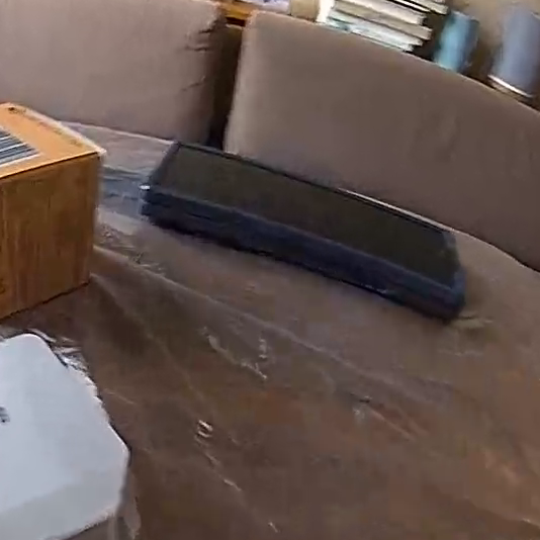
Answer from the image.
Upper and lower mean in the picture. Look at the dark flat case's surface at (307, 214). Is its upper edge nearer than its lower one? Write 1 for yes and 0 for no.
0

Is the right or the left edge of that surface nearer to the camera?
the left edge

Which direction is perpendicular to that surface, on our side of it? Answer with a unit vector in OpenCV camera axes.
[0.28, -0.80, -0.52]

